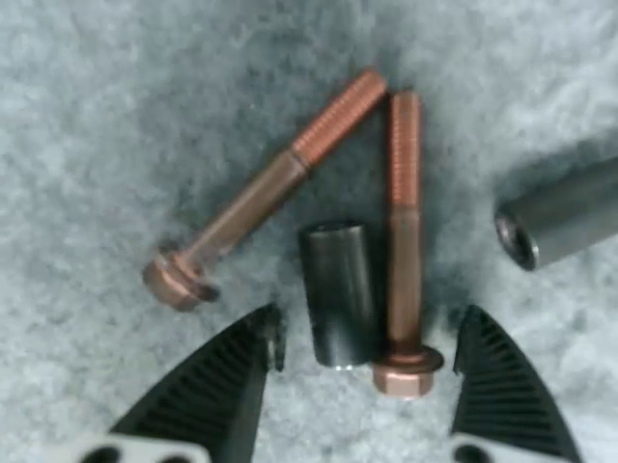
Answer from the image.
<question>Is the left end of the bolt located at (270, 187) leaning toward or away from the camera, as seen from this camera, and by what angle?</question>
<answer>0°.</answer>
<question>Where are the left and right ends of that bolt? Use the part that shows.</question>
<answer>(157, 298) and (381, 76)</answer>
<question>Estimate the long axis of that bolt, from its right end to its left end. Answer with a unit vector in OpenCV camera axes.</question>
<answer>x=-0.71, y=0.71, z=0.01</answer>
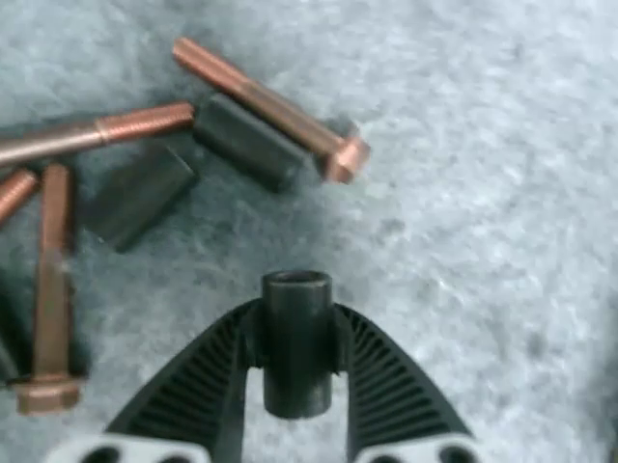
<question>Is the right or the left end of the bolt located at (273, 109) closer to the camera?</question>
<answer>Right.</answer>
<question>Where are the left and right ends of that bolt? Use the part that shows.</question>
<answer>(174, 43) and (361, 167)</answer>
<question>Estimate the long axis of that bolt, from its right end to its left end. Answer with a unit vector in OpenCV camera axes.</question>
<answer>x=-0.83, y=-0.56, z=0.08</answer>
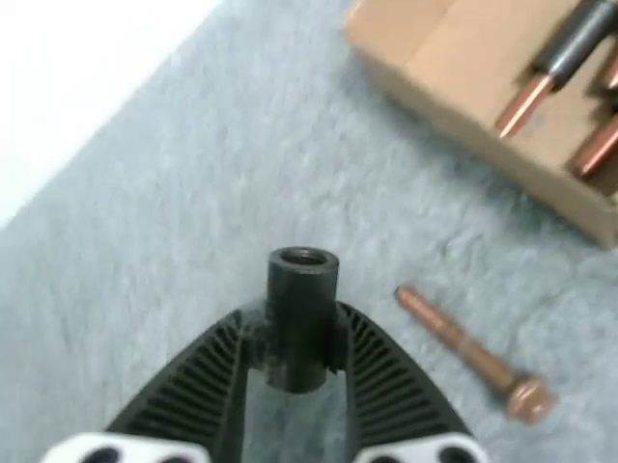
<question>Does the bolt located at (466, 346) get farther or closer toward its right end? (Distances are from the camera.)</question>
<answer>Closer.</answer>
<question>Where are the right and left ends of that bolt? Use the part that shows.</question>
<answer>(546, 414) and (397, 288)</answer>
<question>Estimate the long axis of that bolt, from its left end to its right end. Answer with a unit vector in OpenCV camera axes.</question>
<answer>x=0.56, y=0.51, z=-0.65</answer>
